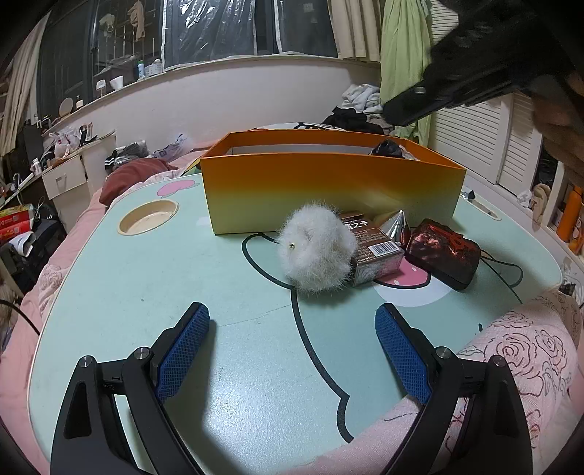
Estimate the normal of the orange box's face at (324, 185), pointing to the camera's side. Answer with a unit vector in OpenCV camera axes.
x=0.07, y=0.59, z=-0.81

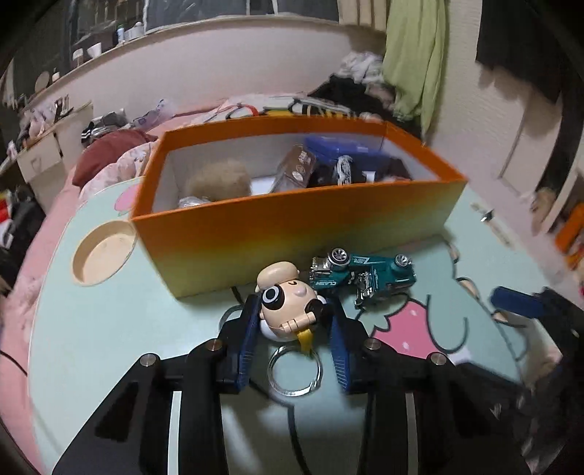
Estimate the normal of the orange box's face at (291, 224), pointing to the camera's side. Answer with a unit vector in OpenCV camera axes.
x=0.32, y=0.70, z=-0.64

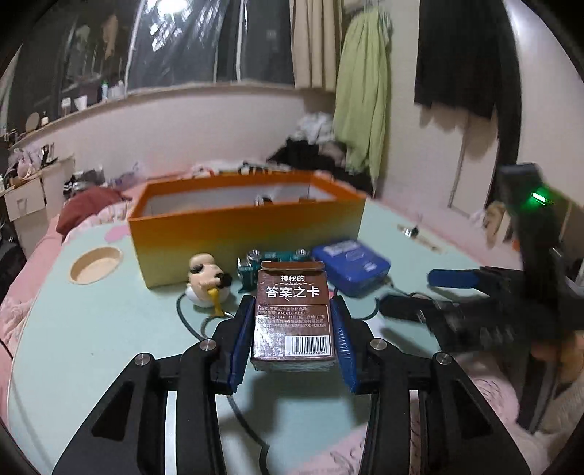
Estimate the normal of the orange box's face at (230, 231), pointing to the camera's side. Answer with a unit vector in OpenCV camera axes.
x=0.46, y=0.44, z=-0.77

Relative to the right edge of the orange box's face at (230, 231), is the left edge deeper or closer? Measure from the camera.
Closer.

